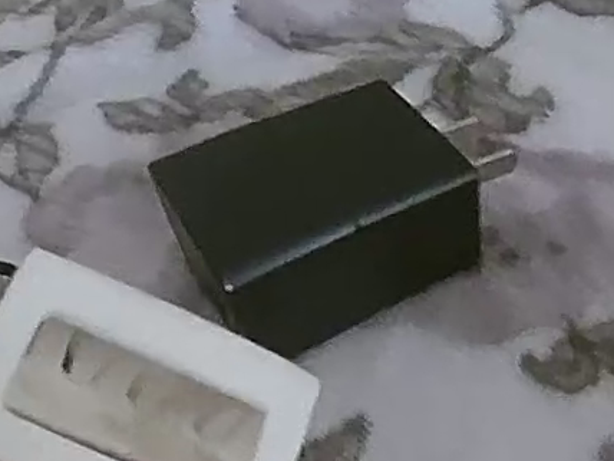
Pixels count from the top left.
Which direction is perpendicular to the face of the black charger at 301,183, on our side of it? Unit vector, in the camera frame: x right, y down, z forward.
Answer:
x=-0.12, y=-0.69, z=-0.71
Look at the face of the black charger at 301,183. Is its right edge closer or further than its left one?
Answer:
closer
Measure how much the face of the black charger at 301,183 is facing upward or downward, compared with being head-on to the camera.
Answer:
up by 48 degrees
